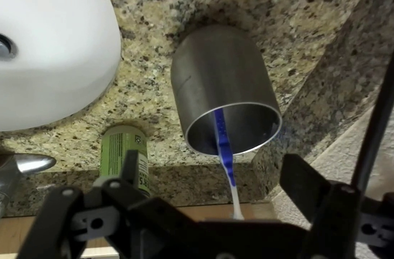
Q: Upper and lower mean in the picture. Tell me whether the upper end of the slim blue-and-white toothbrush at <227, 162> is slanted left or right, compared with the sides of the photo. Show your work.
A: Ends: upper <215, 109>; lower <239, 219>
Result: left
